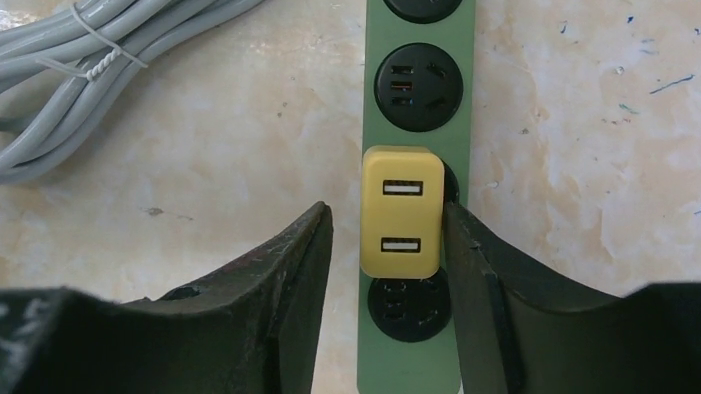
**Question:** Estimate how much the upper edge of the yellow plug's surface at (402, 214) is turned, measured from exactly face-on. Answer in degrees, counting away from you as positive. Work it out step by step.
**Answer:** Normal (right, down, forward): (-0.08, 0.16, -0.98)
Result: -12

